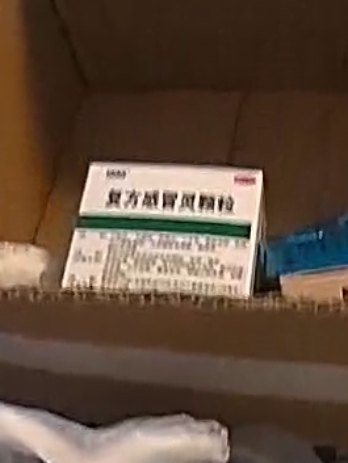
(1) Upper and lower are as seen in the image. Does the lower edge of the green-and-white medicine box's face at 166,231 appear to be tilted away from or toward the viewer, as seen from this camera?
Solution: toward
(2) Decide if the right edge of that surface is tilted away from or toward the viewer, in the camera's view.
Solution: toward
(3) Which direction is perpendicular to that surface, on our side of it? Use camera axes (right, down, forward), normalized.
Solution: [-0.11, -0.54, -0.83]
